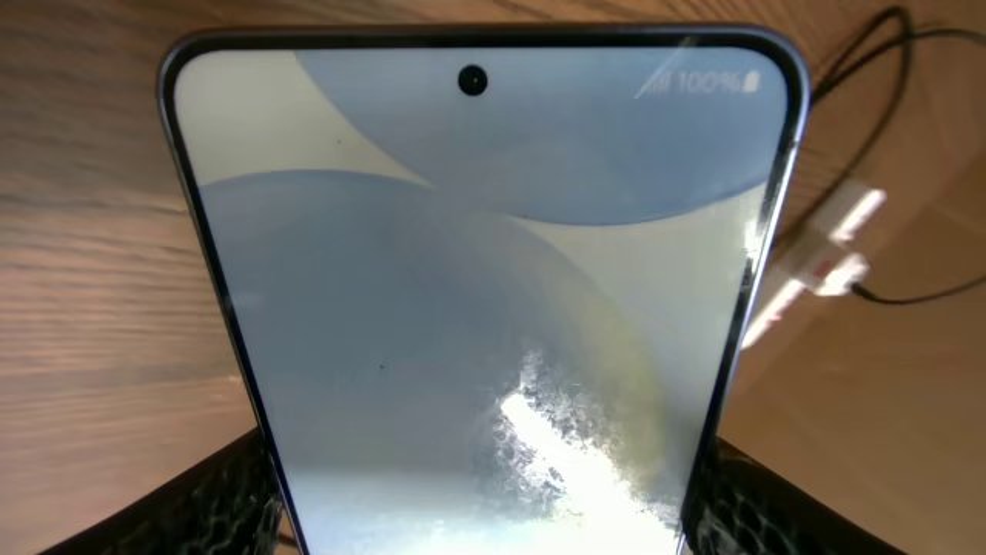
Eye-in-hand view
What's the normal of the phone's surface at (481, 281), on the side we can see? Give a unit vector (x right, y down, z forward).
x=-0.03, y=0.45, z=-0.89
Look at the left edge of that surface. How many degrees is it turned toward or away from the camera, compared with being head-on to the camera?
3 degrees away.
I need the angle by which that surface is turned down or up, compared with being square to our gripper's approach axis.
1 degree down.
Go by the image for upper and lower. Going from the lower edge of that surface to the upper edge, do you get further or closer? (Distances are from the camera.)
Closer.
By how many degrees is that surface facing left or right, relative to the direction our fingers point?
1 degree left.
